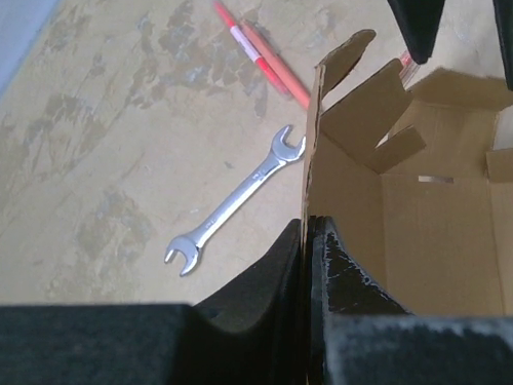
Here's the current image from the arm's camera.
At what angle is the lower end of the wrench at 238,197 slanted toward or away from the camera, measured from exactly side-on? 18 deg away from the camera
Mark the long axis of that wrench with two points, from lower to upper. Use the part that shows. 169,266 and 301,134
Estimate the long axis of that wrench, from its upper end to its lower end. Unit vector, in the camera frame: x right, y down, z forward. x=-0.68, y=0.68, z=0.27
